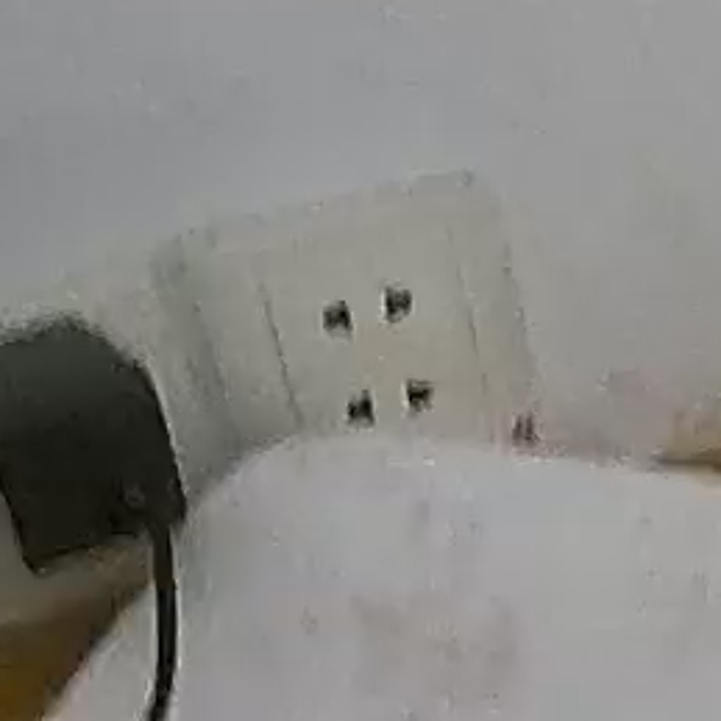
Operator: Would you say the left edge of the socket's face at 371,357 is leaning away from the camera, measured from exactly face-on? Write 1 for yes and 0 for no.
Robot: 0
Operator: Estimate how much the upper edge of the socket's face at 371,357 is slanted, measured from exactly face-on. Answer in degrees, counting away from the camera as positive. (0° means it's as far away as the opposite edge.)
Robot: -5
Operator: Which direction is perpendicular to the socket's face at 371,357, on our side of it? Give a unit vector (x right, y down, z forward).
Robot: x=0.37, y=0.08, z=-0.93
